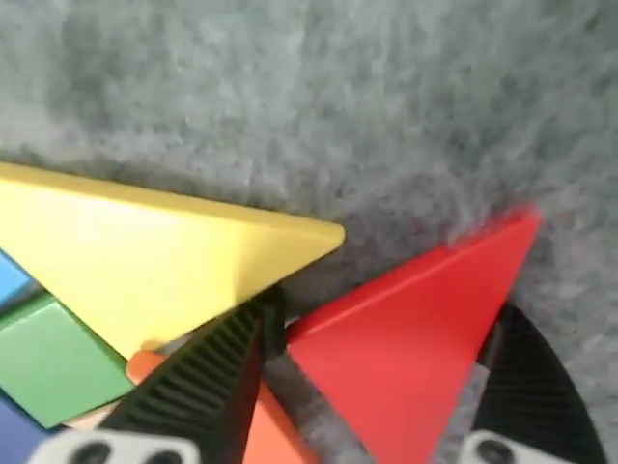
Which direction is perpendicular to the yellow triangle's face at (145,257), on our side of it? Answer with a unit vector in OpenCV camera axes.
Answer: x=-0.02, y=0.50, z=-0.87
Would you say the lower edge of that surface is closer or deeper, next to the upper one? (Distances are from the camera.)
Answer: Deeper.
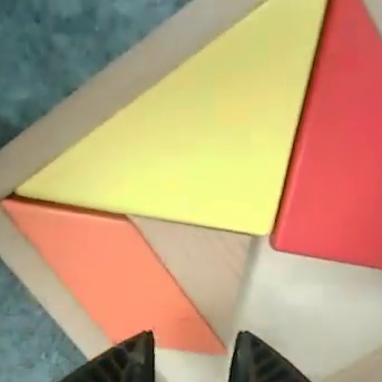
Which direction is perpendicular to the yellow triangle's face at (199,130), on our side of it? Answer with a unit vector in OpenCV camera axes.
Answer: x=0.03, y=0.13, z=-0.99
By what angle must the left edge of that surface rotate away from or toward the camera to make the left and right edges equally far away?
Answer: Turn it 3° away from the camera.
